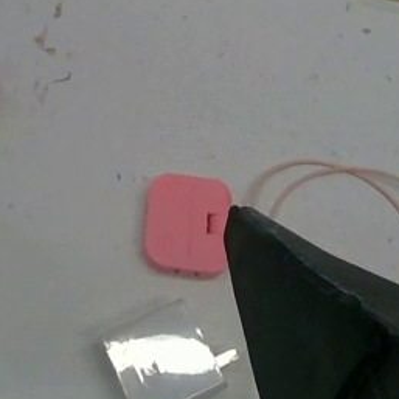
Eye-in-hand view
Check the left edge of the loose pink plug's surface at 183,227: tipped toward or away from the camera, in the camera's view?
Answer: toward
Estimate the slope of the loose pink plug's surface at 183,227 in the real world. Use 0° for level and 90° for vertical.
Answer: 1°
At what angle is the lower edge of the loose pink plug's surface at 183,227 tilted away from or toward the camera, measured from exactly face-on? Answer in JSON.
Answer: {"direction": "toward", "degrees": 20}
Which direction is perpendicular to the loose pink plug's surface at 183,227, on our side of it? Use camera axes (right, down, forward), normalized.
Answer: x=0.22, y=-0.38, z=-0.90
